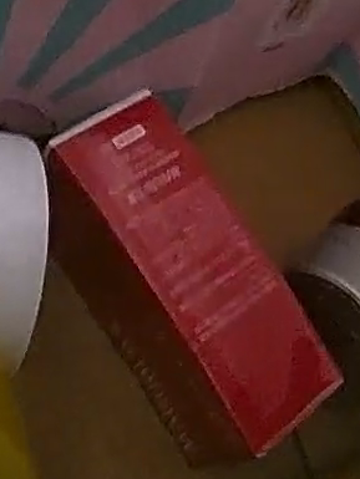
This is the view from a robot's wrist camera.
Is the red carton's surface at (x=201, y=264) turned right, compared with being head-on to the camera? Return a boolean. True
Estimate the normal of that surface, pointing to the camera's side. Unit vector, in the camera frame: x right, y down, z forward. x=0.39, y=-0.35, z=-0.85
